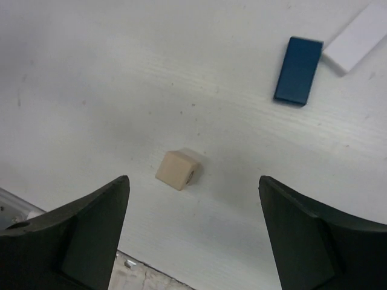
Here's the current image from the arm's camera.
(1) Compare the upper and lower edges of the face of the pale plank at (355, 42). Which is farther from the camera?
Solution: Upper.
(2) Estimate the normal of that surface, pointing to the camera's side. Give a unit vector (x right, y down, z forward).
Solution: (-0.06, -0.16, -0.99)
